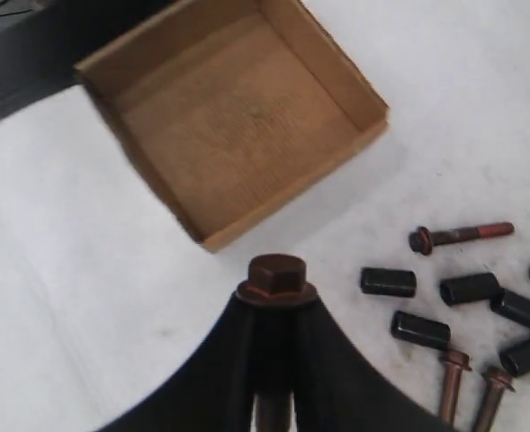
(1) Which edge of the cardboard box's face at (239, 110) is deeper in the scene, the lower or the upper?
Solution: The upper edge
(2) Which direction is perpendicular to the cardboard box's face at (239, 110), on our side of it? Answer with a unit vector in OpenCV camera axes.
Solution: x=0.01, y=-0.20, z=-0.98
